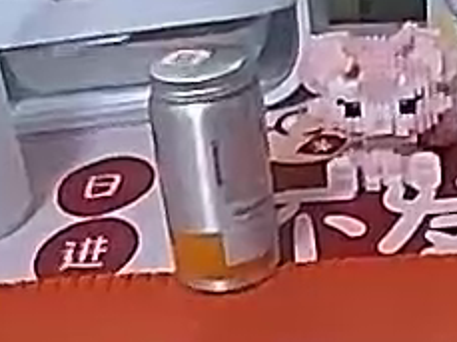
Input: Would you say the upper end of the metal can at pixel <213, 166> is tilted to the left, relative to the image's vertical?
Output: Yep.
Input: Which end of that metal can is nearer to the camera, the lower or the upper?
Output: Upper.
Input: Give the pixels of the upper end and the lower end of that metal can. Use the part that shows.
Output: <195, 43> and <232, 290>
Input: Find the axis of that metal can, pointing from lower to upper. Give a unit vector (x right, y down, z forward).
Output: (-0.14, -0.91, -0.38)
